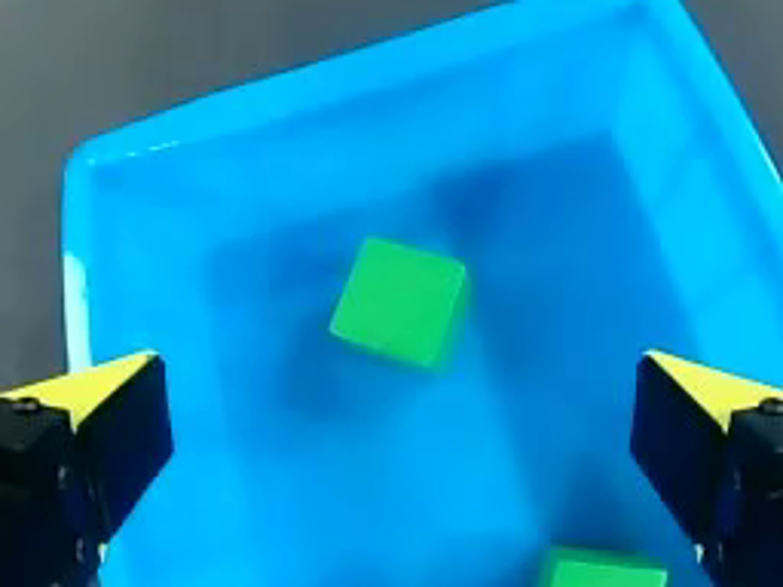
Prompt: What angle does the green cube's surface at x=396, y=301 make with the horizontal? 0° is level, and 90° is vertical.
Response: 1 degree

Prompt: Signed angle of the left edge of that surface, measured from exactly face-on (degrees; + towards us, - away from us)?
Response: -9

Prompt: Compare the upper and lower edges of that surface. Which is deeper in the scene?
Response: the upper edge

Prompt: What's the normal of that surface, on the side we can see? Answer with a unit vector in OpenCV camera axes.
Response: (-0.16, -0.24, -0.96)

